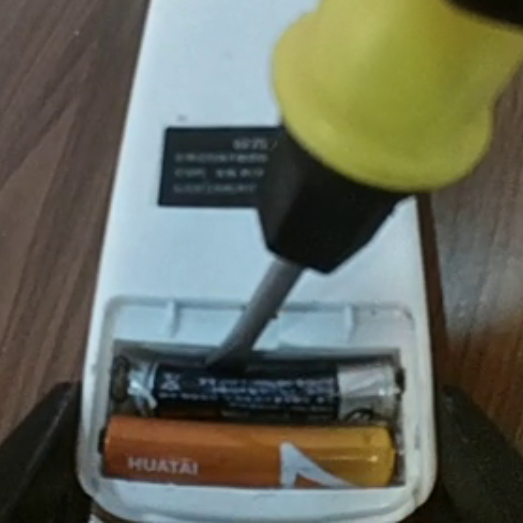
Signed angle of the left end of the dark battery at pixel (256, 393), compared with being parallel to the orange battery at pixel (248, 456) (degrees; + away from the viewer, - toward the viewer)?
3
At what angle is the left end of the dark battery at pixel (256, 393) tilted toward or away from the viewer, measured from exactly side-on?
1° away from the viewer
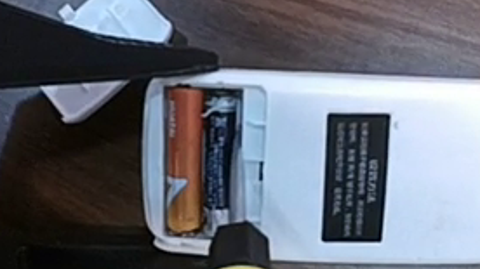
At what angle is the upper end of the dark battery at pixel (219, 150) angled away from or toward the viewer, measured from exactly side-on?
12° toward the viewer
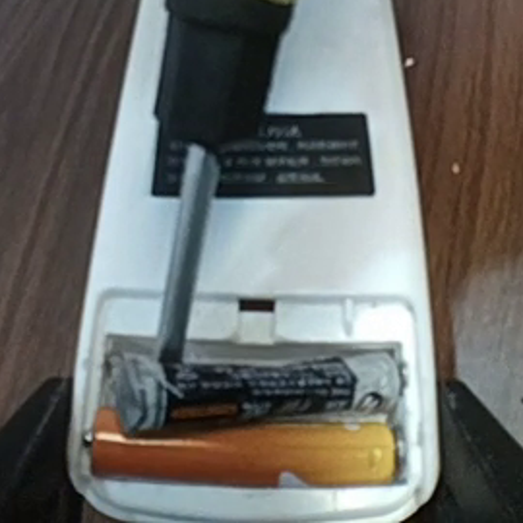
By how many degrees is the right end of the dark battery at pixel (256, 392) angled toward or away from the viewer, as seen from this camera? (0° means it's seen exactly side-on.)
9° away from the viewer
